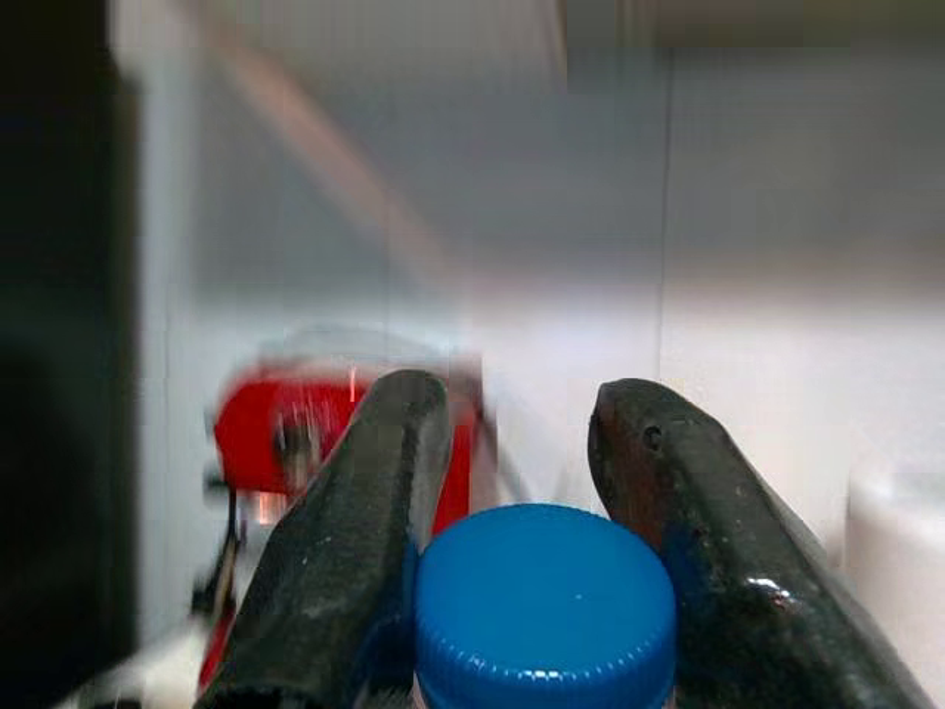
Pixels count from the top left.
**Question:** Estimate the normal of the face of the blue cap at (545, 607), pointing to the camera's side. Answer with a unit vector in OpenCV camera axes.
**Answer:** [-0.02, -0.87, -0.49]

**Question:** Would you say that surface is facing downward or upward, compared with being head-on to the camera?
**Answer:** Up

